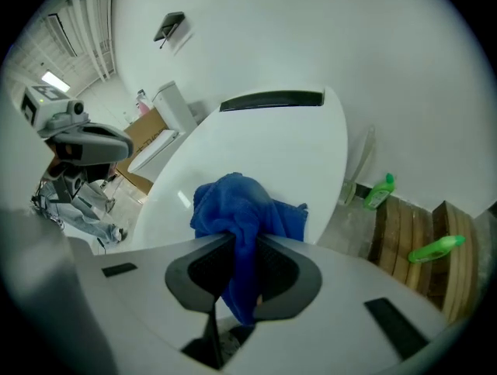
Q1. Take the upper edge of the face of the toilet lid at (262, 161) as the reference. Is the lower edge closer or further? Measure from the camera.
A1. Closer

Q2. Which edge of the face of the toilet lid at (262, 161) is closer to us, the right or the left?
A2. Right

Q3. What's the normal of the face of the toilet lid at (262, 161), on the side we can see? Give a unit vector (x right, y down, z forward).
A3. x=-0.35, y=-0.44, z=-0.83

